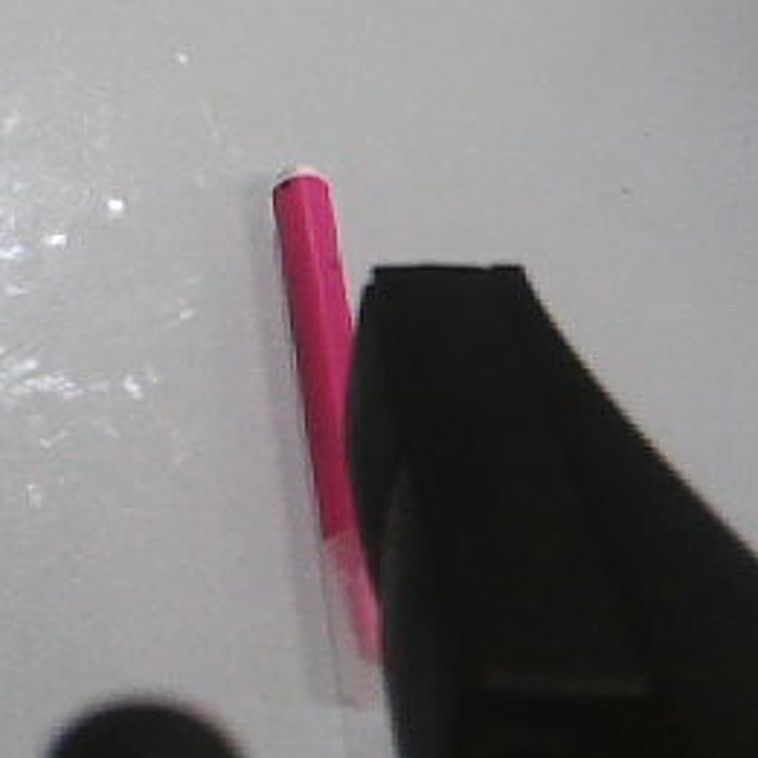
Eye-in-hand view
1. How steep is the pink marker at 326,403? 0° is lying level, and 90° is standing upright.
9°
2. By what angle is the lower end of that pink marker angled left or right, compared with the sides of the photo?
right by 6°
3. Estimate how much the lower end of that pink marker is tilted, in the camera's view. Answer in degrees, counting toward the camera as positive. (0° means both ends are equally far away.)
12
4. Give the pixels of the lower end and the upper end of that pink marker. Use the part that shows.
352,662 and 302,169
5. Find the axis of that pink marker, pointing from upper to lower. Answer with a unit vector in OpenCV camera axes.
x=0.10, y=0.97, z=-0.22
